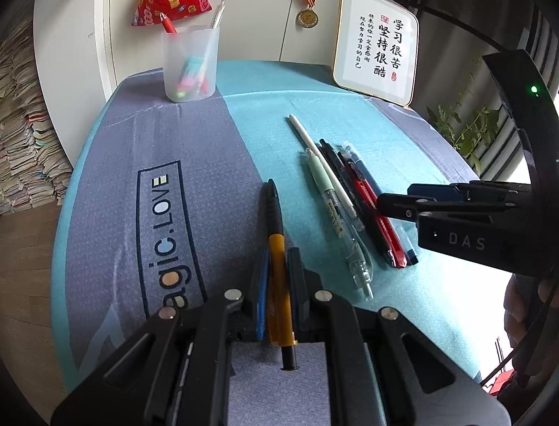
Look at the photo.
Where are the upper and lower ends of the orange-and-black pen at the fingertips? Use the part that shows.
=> (x=271, y=179) and (x=287, y=370)
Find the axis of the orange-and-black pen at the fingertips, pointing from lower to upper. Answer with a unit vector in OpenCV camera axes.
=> [-0.07, -0.76, 0.64]
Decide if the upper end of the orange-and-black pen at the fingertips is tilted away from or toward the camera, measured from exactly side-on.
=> Away from the camera.
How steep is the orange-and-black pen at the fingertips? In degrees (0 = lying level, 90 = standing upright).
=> 6°.
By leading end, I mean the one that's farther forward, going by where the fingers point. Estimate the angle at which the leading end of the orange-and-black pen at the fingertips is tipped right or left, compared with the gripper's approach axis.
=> 5° left.
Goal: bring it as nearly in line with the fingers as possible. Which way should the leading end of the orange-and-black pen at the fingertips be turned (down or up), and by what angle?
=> Turn it 31° down.
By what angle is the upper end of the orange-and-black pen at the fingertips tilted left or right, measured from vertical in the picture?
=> 5° left.
